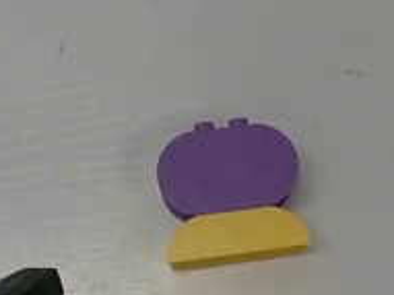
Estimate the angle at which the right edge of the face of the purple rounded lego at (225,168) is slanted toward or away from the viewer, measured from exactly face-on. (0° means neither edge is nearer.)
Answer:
1 deg toward the viewer
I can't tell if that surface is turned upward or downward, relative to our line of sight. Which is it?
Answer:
upward
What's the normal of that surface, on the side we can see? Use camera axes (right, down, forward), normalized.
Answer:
x=-0.05, y=-0.23, z=-0.97
